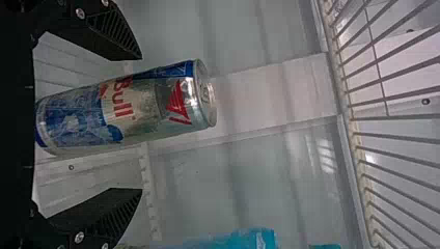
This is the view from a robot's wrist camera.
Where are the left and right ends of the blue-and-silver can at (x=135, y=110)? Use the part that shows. (x=33, y=130) and (x=214, y=94)
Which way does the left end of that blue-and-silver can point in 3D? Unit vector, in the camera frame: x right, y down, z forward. [-0.97, 0.18, 0.15]
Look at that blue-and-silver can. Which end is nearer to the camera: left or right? The right end
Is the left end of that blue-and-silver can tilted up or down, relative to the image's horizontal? Down
